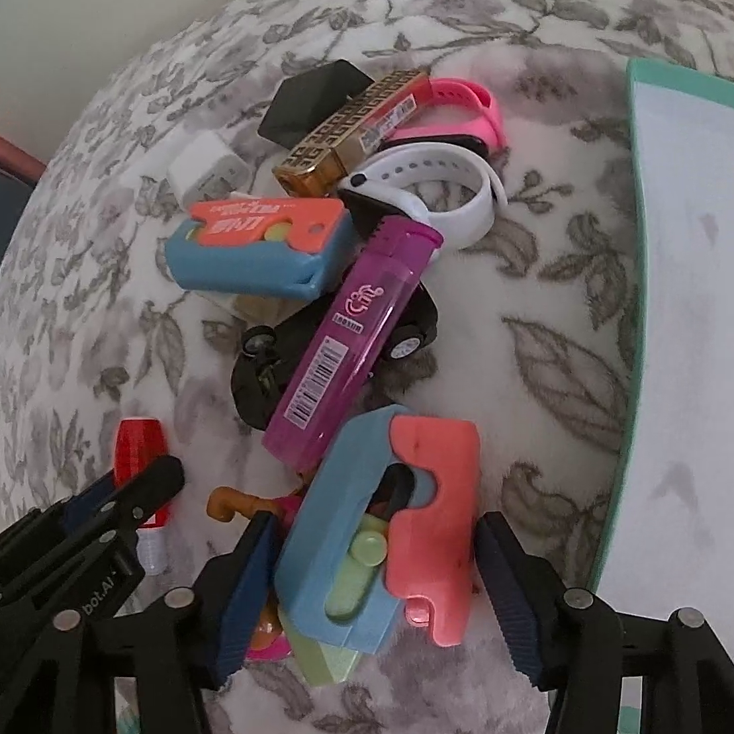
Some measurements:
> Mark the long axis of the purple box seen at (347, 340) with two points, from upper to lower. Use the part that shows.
(414, 218) and (284, 466)
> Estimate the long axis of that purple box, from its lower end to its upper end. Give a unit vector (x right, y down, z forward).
(0.46, -0.89, 0.04)
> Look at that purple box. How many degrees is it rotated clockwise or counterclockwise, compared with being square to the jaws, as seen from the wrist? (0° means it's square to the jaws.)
28 degrees clockwise.
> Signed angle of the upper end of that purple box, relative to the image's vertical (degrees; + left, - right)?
-28
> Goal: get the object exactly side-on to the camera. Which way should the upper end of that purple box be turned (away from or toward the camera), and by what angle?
Turn it 5 degrees toward the camera.
